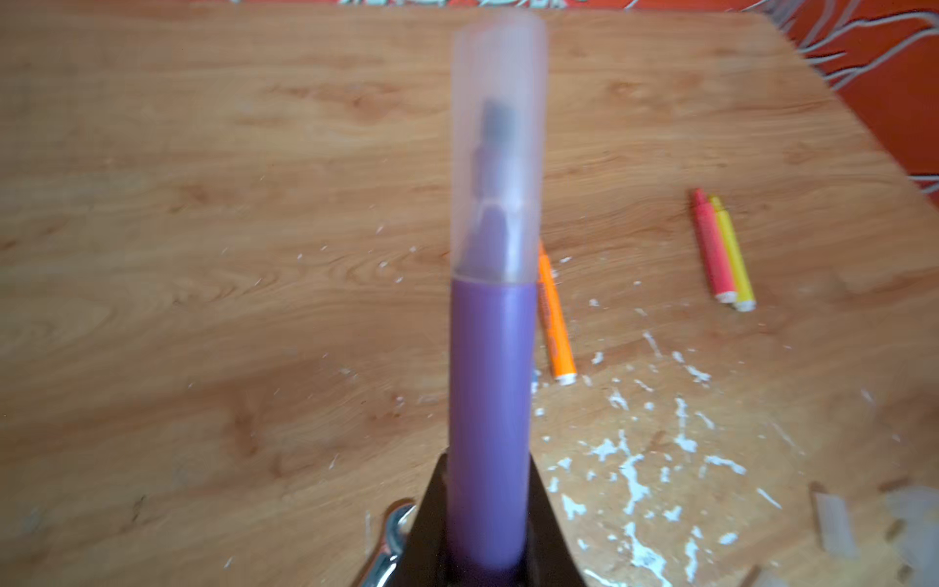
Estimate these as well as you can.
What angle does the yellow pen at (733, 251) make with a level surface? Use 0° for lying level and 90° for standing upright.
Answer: 0°.
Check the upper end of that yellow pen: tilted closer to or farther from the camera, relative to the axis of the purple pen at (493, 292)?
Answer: Farther.
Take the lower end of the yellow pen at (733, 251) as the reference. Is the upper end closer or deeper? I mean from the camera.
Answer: Deeper.
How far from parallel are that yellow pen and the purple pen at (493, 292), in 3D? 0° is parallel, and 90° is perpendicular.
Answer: 34°.
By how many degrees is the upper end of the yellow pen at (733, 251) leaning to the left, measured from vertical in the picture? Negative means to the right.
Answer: 16
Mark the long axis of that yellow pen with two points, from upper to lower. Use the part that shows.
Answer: (716, 194) and (750, 311)
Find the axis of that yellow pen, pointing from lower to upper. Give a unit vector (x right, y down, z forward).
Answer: x=0.08, y=-0.91, z=0.41
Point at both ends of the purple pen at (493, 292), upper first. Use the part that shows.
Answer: (501, 11) and (485, 586)
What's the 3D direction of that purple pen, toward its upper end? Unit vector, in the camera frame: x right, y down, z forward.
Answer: x=0.02, y=-0.98, z=-0.18
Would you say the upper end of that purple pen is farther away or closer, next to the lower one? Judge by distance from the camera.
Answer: Closer.
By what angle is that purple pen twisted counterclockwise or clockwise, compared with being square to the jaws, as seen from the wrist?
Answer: 1° CW.
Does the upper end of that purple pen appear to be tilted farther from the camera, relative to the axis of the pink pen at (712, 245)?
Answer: No.
